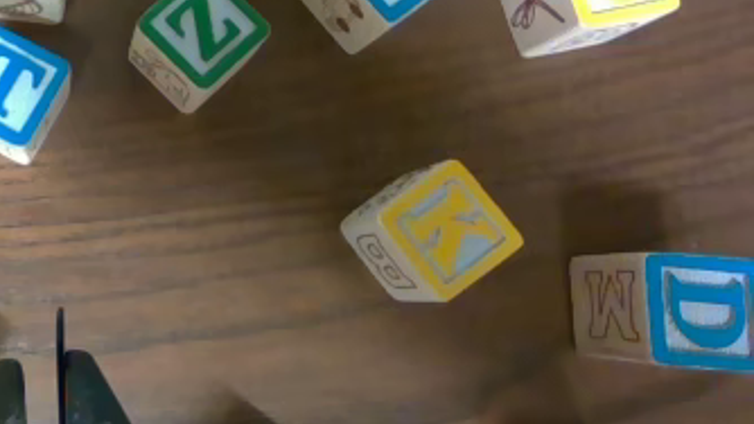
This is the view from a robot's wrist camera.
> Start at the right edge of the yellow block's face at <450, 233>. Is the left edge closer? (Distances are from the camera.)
yes
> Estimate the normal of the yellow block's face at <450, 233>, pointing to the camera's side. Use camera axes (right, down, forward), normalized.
[0.38, -0.12, -0.92]
